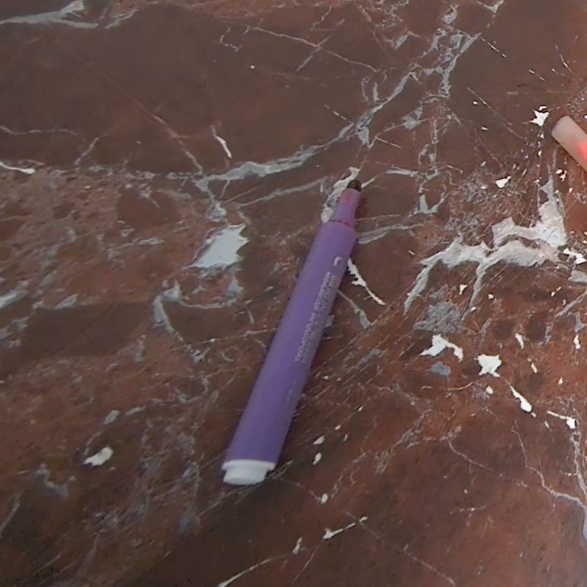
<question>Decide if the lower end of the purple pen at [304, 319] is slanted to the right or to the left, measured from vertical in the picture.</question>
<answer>to the left</answer>
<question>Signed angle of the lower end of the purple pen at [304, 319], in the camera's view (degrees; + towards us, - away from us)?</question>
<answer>19</answer>
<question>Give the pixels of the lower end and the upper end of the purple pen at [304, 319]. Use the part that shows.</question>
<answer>[240, 485] and [358, 182]</answer>
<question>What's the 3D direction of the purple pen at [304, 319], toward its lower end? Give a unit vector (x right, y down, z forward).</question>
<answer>[-0.27, 0.90, -0.34]</answer>
